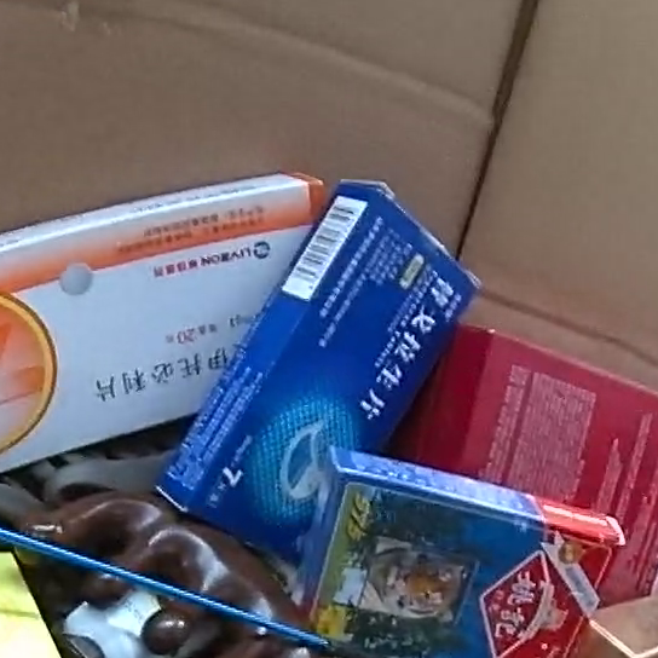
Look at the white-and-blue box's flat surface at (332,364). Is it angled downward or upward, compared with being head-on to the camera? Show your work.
Normal (right, down, forward): x=0.61, y=0.24, z=-0.76
Result: Down.
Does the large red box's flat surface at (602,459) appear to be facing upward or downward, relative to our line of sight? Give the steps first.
Normal (right, down, forward): x=0.46, y=0.10, z=-0.88
Result: Down.
